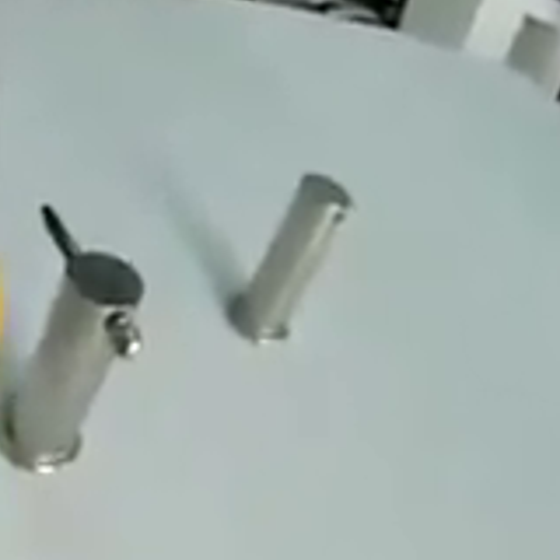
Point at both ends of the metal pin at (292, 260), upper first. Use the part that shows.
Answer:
(332, 182) and (248, 338)
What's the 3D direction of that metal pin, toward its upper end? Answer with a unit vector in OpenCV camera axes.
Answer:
x=0.44, y=-0.74, z=-0.51
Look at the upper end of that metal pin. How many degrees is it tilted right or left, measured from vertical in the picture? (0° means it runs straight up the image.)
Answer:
Right by 28 degrees.
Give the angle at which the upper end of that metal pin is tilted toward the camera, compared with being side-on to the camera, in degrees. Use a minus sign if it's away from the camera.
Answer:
29
